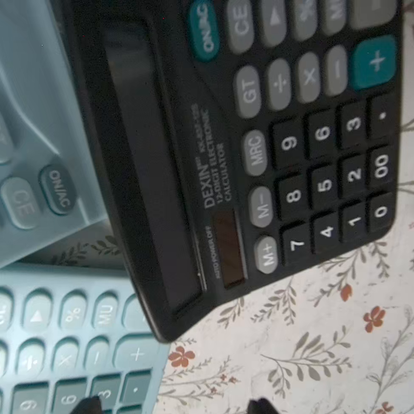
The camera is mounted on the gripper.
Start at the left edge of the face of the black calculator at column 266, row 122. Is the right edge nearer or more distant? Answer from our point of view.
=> More distant.
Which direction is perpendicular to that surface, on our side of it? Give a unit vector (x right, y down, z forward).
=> (0.42, 0.16, -0.90)
